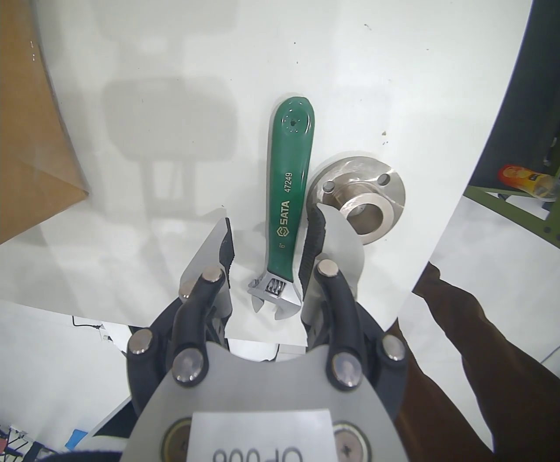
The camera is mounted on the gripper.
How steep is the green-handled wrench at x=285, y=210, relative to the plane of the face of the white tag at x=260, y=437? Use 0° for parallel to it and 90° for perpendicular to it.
85 degrees.
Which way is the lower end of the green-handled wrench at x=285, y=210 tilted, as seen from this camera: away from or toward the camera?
Away.
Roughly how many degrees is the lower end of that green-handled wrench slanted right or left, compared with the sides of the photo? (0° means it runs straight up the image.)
Left by 5 degrees.
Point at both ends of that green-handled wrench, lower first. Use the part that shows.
x=274, y=319 and x=294, y=96
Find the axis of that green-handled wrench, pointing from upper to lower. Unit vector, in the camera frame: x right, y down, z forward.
x=-0.08, y=0.87, z=0.49
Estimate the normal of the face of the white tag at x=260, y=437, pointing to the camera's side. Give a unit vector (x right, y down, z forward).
x=0.02, y=-0.84, z=-0.55
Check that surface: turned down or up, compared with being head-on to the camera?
Up.
